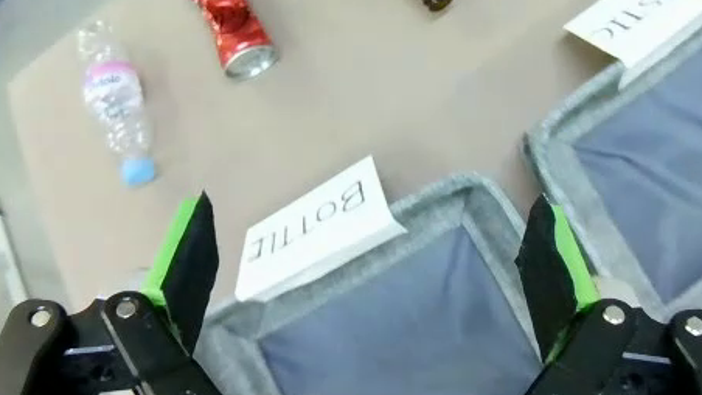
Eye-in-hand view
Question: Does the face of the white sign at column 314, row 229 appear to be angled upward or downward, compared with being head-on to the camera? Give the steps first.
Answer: Normal (right, down, forward): (-0.52, -0.71, -0.47)
Result: Upward.

